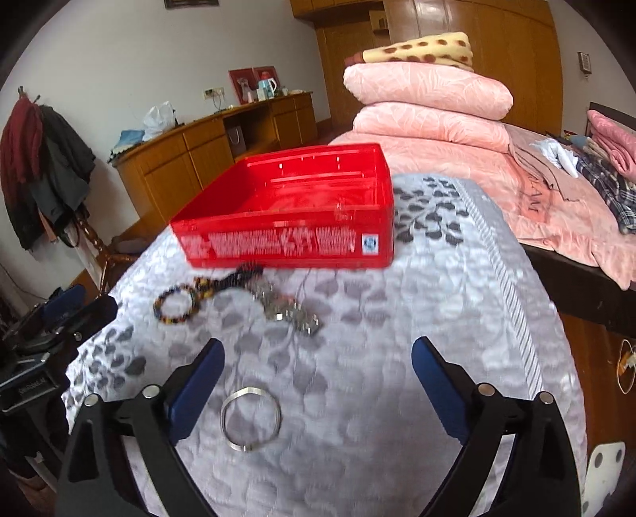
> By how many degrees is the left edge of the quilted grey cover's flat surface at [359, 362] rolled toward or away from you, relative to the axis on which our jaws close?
away by 9°
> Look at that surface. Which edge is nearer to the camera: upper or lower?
lower
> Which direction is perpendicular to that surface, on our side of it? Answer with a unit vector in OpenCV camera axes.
x=-0.16, y=-0.76, z=-0.63
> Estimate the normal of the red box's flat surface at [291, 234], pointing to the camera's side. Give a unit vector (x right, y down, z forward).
x=-0.16, y=0.63, z=-0.76
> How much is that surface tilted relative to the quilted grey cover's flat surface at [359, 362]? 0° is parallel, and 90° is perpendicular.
89°
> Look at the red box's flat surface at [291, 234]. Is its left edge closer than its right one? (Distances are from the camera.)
no
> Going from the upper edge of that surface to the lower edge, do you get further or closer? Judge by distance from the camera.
further
